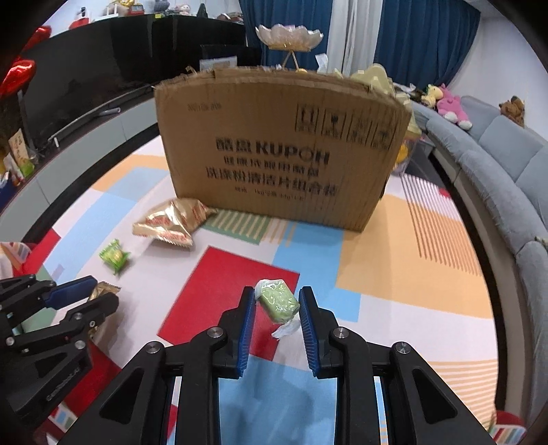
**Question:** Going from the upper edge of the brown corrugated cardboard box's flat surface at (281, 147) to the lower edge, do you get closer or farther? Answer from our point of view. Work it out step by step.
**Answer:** Normal (right, down, forward): x=-0.19, y=0.72, z=-0.67
Result: farther

